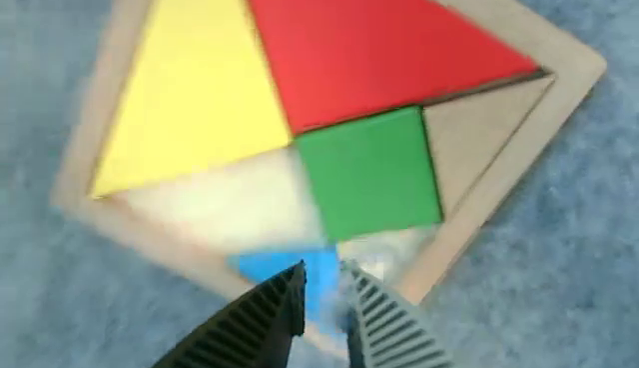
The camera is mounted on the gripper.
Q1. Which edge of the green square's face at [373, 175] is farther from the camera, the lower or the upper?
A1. Lower

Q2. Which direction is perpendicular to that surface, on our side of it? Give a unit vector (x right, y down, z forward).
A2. [-0.09, 0.34, -0.93]

